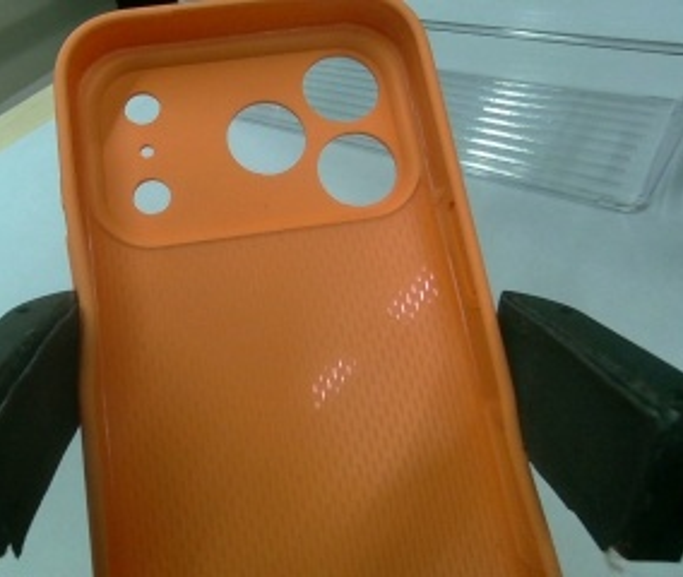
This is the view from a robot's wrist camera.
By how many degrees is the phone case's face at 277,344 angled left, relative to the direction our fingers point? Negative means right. -2
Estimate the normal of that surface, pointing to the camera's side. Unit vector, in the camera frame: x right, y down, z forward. [0.22, -0.22, -0.95]
